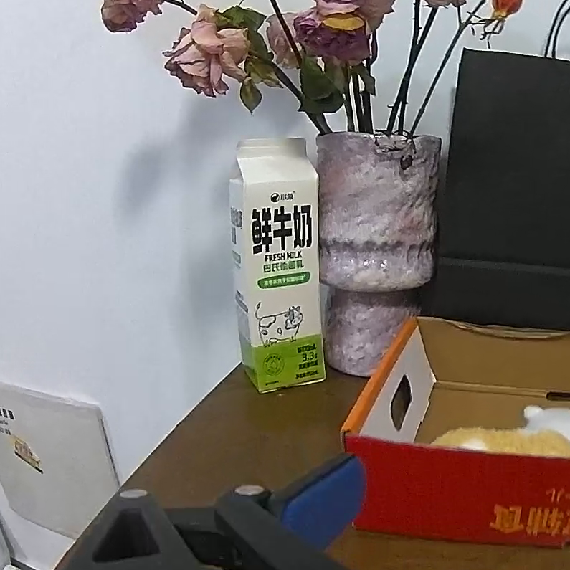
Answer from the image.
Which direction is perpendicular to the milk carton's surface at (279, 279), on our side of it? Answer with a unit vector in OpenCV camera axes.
[0.27, 0.21, -0.94]

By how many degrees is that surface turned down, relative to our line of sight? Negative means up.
12

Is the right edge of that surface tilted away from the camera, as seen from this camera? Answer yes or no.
yes

